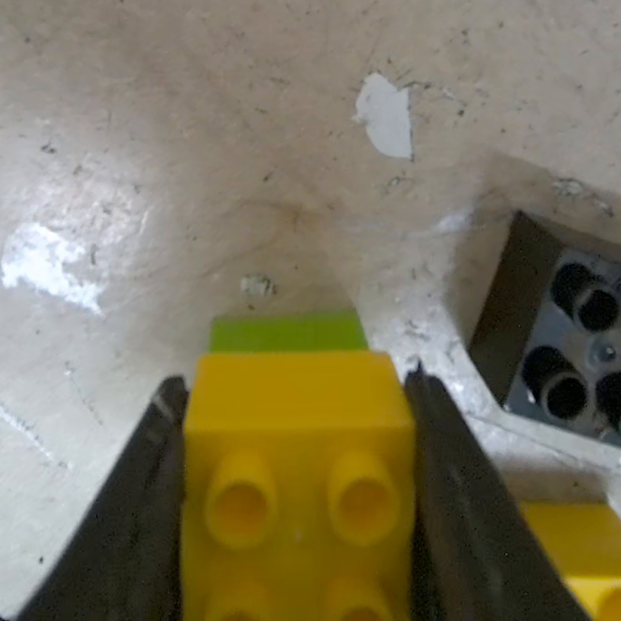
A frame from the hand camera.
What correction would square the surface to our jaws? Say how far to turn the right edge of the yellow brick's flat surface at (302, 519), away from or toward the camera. turn it 2 degrees toward the camera
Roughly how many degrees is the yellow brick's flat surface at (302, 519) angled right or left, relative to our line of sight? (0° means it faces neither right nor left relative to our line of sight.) 2 degrees right
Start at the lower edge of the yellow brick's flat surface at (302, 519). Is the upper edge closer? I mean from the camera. yes
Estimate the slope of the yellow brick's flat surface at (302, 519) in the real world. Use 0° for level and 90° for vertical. 7 degrees
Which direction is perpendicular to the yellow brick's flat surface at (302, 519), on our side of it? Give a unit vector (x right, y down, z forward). (0.04, 0.32, -0.95)
